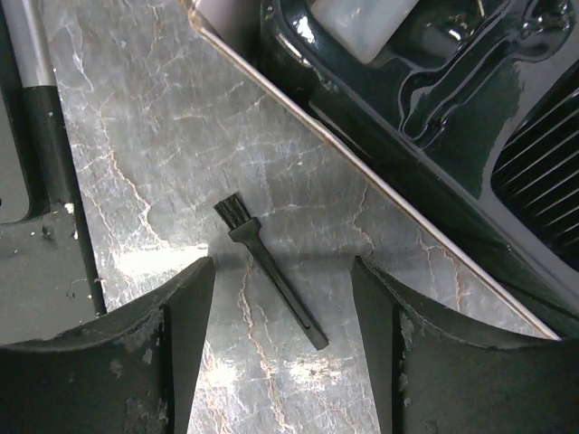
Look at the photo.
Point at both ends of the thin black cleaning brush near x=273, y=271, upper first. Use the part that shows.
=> x=224, y=199 and x=324, y=347
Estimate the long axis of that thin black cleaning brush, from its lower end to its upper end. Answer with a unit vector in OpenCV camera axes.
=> [-0.53, -0.83, -0.18]
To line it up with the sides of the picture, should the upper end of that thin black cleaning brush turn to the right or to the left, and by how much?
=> Turn it 34° to the right
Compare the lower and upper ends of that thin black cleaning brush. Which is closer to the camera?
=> The upper end
